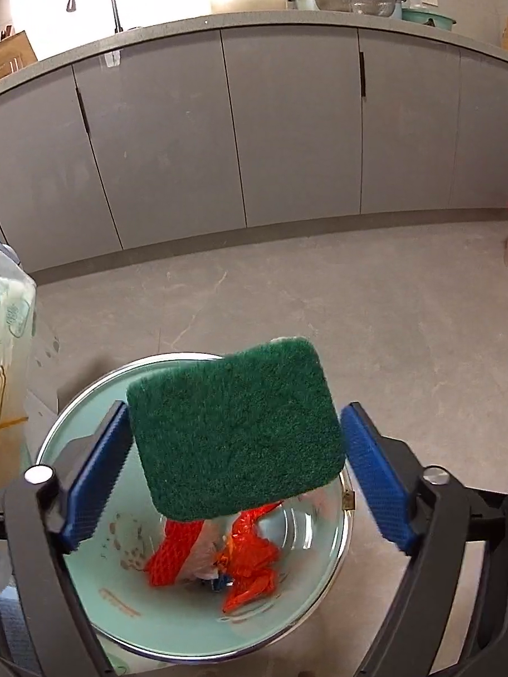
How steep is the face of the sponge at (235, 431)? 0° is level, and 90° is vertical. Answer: 32 degrees
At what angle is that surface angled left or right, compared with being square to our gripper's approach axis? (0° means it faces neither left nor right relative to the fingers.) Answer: 4 degrees right
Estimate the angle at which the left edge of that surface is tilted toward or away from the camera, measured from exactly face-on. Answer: 4 degrees toward
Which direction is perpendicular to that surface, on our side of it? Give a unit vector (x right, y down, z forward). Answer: (0.12, -0.24, -0.96)
